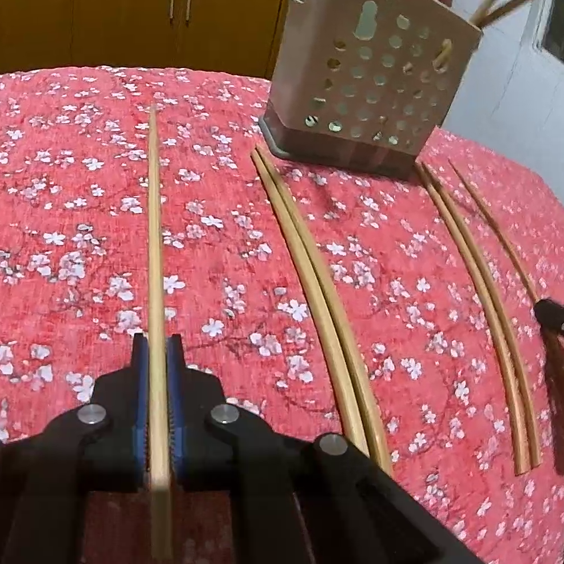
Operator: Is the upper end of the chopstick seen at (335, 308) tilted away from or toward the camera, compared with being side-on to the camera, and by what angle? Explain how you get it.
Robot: Ends: upper (260, 146); lower (385, 477)
Axis, lower to upper (right, down, forward): x=-0.29, y=-0.81, z=0.51
Result: Away by 31 deg.
